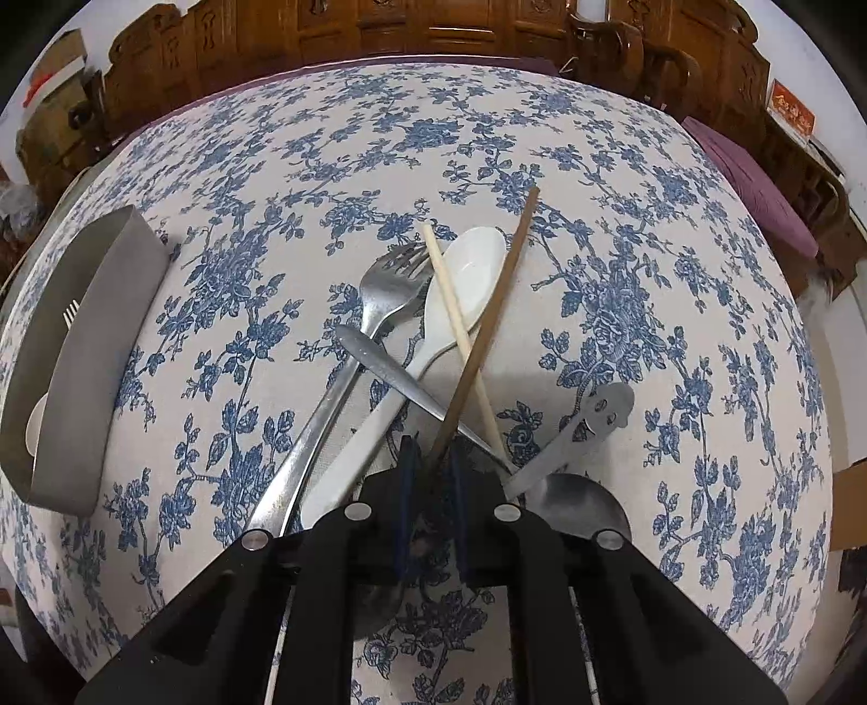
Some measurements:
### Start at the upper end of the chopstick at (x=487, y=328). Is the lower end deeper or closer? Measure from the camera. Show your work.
Ends: lower (x=431, y=468); upper (x=537, y=187)
Axis, upper to lower (right, down, forward): (-0.37, 0.82, -0.43)
Result: closer

